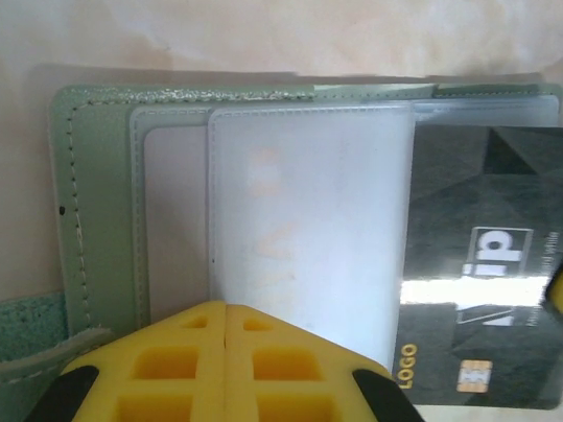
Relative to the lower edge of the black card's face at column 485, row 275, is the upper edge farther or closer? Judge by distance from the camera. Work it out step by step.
Normal (right, down, forward): [0.16, 0.27, -0.95]
Result: closer
